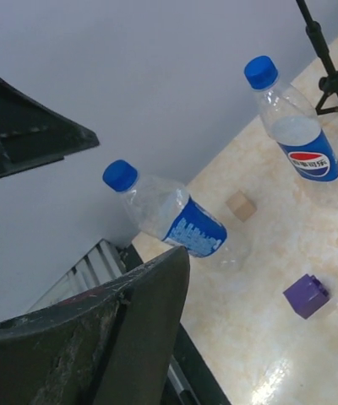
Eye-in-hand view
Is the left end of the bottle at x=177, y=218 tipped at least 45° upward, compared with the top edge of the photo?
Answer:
nope
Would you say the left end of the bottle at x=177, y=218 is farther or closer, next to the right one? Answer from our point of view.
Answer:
closer
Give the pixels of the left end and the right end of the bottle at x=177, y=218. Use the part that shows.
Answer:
x=106, y=168 and x=242, y=265
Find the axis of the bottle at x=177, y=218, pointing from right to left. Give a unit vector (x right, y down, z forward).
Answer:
x=-0.67, y=-0.53, z=-0.52
